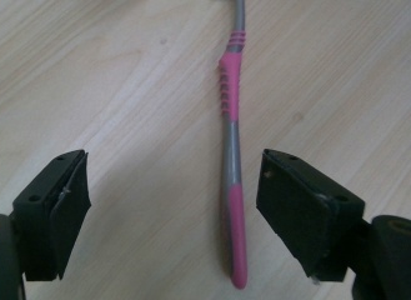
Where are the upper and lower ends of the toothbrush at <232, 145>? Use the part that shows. <228, 1> and <235, 287>
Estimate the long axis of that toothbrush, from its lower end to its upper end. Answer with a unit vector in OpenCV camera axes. (-0.01, -0.99, 0.14)
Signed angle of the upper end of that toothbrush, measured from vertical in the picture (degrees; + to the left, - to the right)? 1
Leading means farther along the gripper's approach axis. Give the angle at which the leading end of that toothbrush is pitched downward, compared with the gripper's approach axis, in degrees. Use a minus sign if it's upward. -65
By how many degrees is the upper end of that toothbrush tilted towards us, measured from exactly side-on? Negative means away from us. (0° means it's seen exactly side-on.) -11
